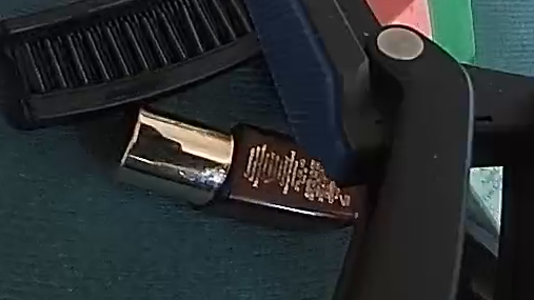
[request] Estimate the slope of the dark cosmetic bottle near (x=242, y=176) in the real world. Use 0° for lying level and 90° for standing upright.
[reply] 2°
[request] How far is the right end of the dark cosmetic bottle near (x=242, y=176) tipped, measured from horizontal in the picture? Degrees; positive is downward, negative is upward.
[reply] 18
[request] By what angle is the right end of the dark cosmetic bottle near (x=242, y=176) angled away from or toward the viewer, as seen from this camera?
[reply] 20° away
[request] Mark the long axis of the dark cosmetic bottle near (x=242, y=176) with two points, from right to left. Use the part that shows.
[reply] (x=359, y=209) and (x=127, y=135)
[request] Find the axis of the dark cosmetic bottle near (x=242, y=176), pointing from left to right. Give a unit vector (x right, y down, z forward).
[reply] x=0.88, y=0.33, z=0.34
